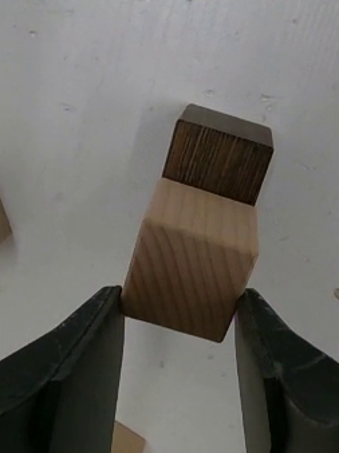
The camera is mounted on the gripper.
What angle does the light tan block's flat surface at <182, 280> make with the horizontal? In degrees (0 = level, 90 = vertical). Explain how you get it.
Normal (right, down, forward): [-0.12, 0.40, -0.91]
Up: [-0.14, 0.38, -0.91]
Result: 2°

